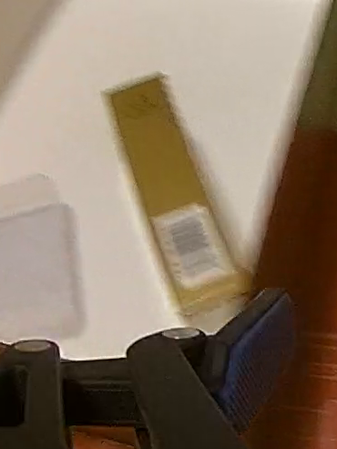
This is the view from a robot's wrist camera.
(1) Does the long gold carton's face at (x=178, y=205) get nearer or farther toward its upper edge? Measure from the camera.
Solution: farther
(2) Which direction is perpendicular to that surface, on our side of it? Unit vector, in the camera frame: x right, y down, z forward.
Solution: [-0.25, -0.52, -0.82]
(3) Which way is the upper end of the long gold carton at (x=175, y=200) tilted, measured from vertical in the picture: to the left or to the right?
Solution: left
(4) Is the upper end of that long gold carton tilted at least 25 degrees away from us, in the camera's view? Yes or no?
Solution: yes
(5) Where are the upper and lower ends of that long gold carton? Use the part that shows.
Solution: (x=135, y=81) and (x=220, y=318)
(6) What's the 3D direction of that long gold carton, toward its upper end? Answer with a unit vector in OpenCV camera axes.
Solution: [-0.27, -0.77, 0.57]
